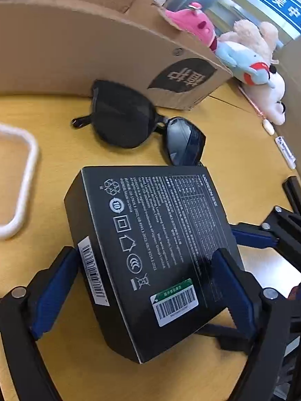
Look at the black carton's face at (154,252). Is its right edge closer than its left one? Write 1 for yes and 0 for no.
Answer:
0
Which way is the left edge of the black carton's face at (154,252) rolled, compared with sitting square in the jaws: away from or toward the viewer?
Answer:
Toward
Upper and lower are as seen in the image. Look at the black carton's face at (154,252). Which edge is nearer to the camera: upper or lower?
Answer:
Lower
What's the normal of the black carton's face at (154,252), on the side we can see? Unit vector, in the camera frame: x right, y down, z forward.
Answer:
x=0.53, y=-0.34, z=-0.78
